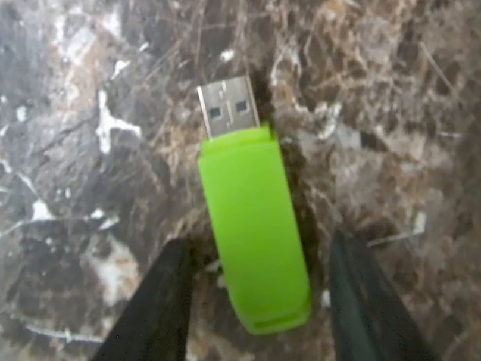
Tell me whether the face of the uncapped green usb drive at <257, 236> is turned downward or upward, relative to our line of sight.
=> Down
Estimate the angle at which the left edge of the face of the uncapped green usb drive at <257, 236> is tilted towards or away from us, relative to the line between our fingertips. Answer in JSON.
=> {"direction": "none", "degrees": 0}
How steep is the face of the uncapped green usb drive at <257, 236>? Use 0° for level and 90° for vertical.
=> 1 deg
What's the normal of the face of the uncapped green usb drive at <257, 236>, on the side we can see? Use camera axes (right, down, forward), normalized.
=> [-0.06, 0.39, -0.92]
